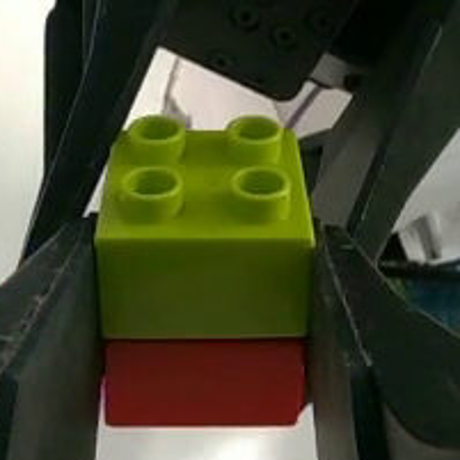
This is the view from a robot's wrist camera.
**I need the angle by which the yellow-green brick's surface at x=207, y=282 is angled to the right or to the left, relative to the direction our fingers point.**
2° to the right

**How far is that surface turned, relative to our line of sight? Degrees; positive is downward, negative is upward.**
33

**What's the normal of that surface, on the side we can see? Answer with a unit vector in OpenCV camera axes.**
(0.01, 0.50, -0.86)

